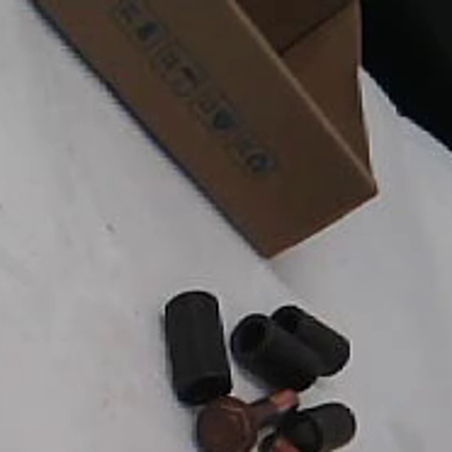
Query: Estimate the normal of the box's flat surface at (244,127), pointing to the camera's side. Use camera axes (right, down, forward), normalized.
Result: x=0.02, y=0.62, z=-0.78
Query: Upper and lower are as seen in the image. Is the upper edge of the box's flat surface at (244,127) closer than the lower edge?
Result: Yes.
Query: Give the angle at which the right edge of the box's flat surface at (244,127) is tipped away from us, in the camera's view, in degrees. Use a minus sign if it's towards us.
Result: 2
